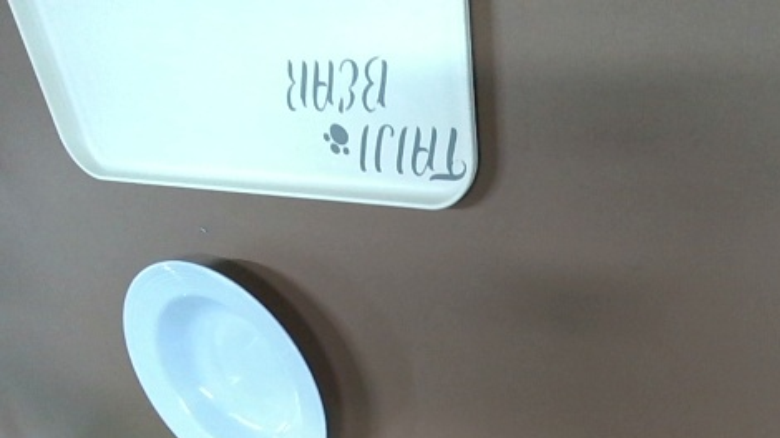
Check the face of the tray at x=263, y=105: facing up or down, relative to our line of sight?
Down.
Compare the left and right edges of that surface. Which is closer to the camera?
Right.
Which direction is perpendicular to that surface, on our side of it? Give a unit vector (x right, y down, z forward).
(-0.58, 0.24, -0.78)
